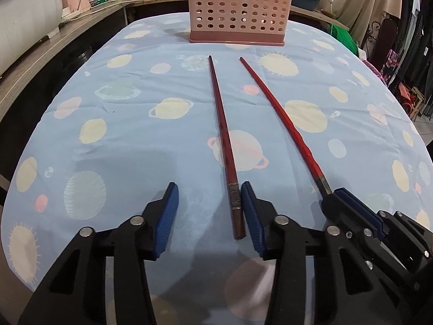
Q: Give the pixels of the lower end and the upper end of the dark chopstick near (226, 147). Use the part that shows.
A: (240, 239) and (209, 55)
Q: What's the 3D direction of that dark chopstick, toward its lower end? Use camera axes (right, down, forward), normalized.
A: [0.10, 0.86, -0.50]
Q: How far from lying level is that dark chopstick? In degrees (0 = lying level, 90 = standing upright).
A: 1°.
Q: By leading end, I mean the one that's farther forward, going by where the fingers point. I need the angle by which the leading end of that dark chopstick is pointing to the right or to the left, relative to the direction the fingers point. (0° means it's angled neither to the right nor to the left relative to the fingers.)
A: Left by 5°.
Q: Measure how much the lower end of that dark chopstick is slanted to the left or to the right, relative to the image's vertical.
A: Right by 10°.
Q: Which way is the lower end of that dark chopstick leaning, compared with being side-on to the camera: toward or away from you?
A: Toward.
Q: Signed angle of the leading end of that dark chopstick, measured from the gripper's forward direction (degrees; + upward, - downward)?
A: 37
